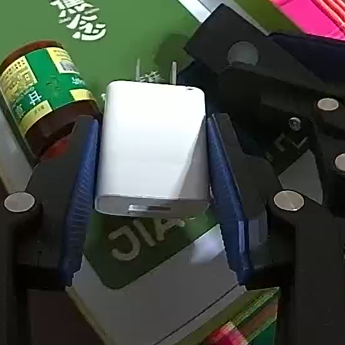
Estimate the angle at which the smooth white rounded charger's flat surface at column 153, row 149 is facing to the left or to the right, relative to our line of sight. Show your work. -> Normal (right, down, forward): [0.18, -0.34, -0.92]
Result: To the right by 9°
